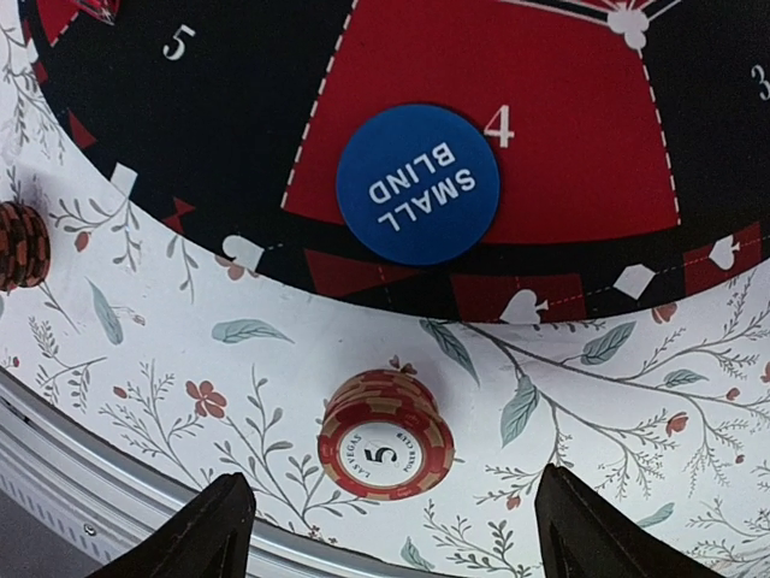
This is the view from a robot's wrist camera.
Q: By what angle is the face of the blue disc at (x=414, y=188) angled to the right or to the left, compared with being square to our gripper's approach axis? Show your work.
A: Normal (right, down, forward): x=-0.10, y=0.25, z=-0.96
Fingers: x=0.00, y=-0.43, z=0.90
Result: To the left by 6°.
